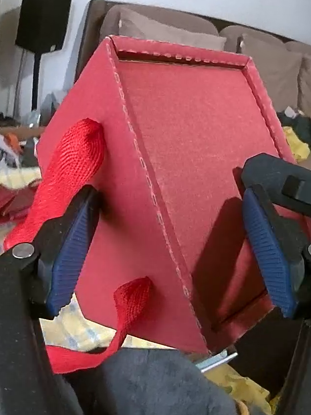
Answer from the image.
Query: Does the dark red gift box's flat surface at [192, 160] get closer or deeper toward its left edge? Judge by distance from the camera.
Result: closer
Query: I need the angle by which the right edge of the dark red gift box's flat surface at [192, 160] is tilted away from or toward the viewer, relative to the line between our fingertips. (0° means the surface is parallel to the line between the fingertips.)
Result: away by 33 degrees
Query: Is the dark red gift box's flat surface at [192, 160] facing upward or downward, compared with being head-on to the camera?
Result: up
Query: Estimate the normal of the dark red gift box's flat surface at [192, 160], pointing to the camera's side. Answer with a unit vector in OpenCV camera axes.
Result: (0.52, -0.14, -0.84)
